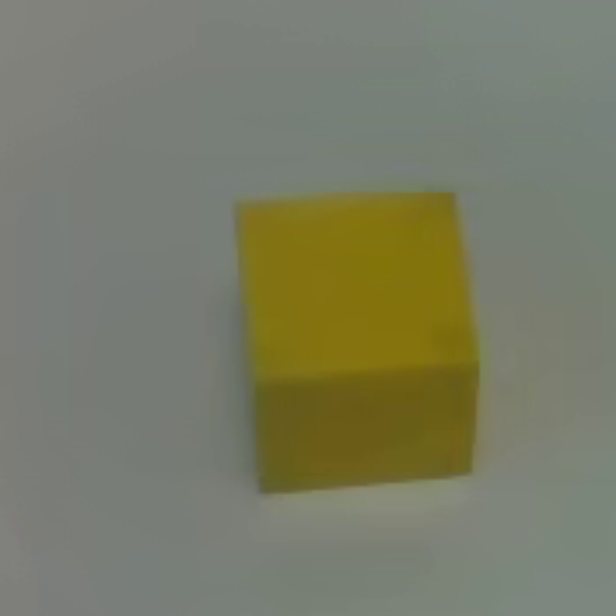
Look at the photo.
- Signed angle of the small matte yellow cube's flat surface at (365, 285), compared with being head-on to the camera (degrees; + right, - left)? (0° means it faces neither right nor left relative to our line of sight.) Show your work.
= Normal (right, down, forward): [-0.03, -0.60, -0.80]
Result: 0
